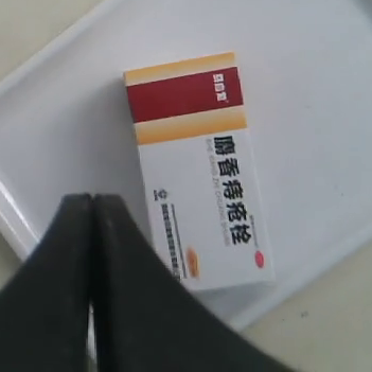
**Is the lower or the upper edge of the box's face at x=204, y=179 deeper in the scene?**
The lower edge

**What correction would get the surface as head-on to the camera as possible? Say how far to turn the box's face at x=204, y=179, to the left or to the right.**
Turn it 7 degrees to the left

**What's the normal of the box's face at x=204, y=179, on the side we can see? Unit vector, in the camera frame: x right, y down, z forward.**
[0.09, 0.19, -0.98]

